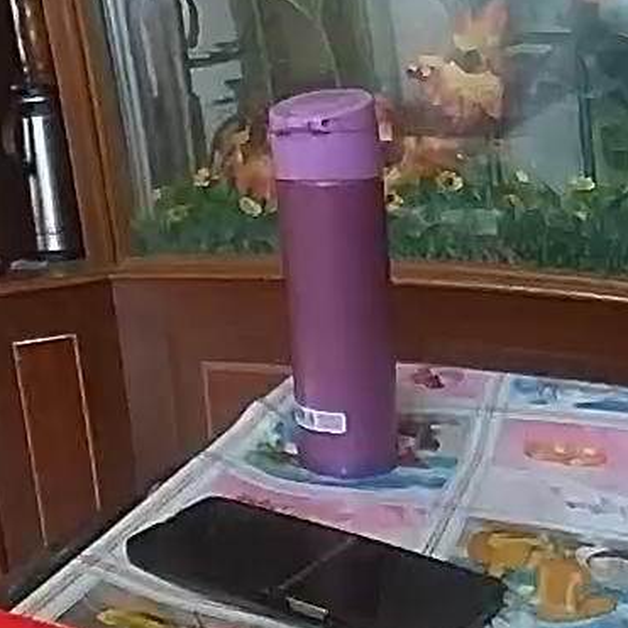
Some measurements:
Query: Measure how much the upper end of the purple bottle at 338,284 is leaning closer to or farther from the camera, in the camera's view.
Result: closer by 10 deg
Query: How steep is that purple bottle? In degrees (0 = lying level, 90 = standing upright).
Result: 87 deg
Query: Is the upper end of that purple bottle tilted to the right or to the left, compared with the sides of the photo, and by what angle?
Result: left by 5 deg
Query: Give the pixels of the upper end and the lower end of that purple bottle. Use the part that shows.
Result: 314,91 and 350,479
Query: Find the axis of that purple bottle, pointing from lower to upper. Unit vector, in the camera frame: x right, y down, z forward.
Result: (-0.06, -0.98, -0.20)
